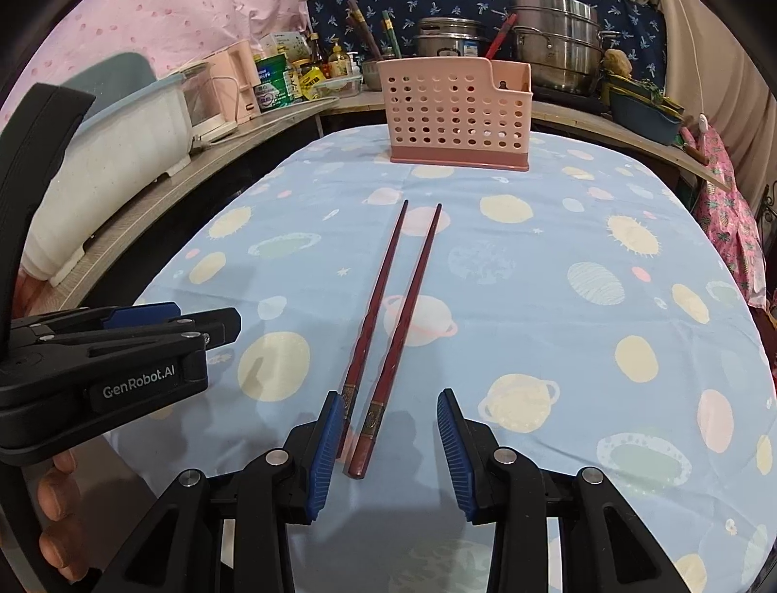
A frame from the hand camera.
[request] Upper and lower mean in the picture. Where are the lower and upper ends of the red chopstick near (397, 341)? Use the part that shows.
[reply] (354, 477) and (440, 204)
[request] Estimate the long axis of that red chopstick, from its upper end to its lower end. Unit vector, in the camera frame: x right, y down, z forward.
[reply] x=-0.27, y=0.70, z=-0.66
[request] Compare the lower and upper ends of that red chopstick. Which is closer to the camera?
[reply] The lower end.
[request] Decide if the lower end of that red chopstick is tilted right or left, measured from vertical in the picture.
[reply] Left.
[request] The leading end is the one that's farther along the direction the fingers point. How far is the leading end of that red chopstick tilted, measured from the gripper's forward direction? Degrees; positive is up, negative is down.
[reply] 38
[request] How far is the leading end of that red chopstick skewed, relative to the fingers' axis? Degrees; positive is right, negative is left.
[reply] 19
